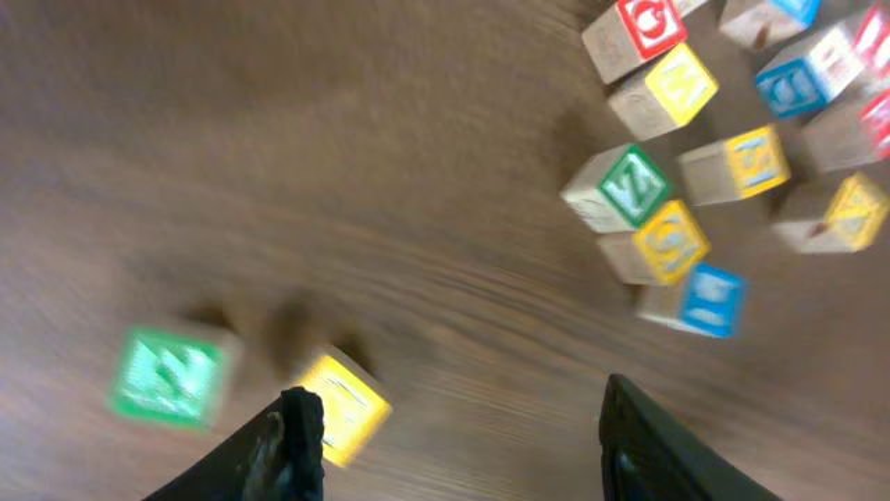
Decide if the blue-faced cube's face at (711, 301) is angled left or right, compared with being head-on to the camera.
Right
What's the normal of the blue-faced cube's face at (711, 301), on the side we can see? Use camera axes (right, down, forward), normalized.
[0.21, -0.03, -0.98]
